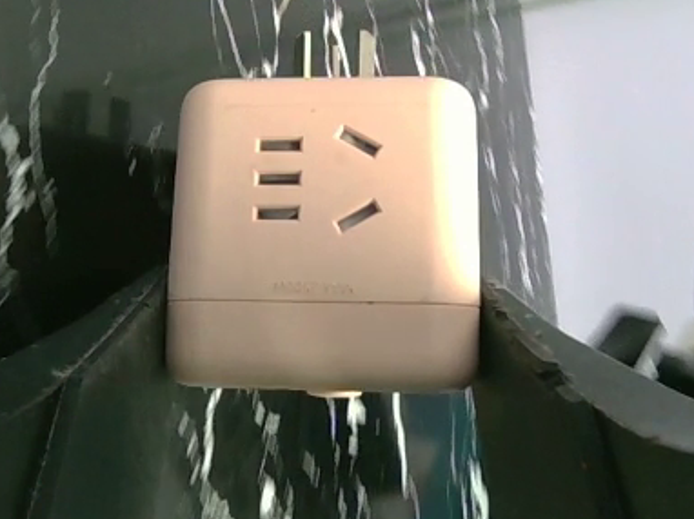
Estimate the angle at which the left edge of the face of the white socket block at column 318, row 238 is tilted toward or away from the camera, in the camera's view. 4 degrees away
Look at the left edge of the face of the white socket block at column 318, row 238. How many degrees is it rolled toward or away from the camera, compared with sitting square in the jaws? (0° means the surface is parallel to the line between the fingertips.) 3 degrees away
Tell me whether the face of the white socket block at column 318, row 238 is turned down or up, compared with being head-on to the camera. Up
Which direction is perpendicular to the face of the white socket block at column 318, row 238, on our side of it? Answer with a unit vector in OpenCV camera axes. (-0.03, -0.17, -0.98)
